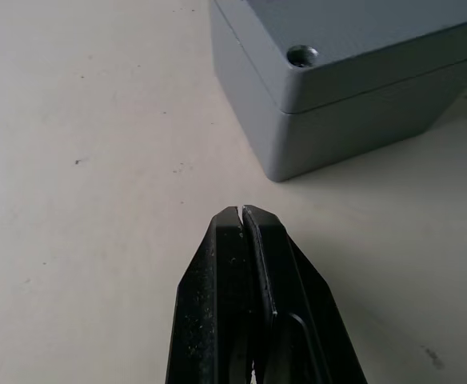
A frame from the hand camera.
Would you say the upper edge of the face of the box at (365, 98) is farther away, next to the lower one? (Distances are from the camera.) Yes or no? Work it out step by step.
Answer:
Normal (right, down, forward): (0.32, 0.86, -0.41)
Result: No
